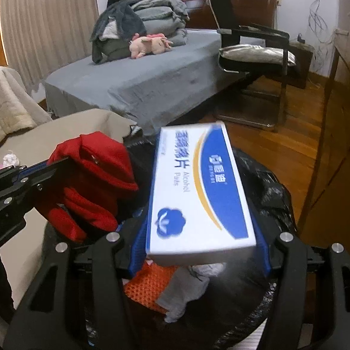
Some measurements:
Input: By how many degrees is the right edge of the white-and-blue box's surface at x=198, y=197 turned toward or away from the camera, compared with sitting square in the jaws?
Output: toward by 3 degrees
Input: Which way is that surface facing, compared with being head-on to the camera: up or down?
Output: up
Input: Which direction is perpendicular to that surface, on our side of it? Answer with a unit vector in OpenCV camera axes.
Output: x=-0.16, y=-0.64, z=-0.75
